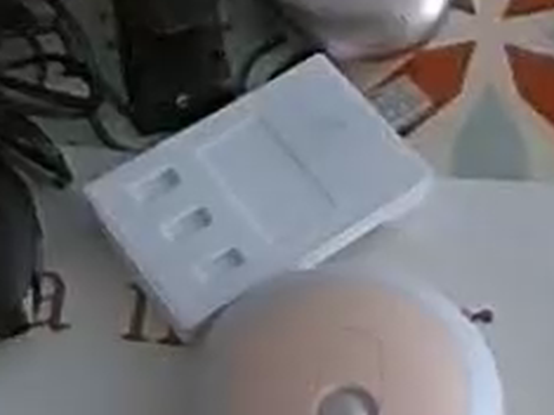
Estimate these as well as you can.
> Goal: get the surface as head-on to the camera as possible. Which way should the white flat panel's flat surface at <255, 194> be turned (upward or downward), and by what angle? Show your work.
Normal (right, down, forward): (0.00, -0.47, -0.89)
Result: turn it down by 28°
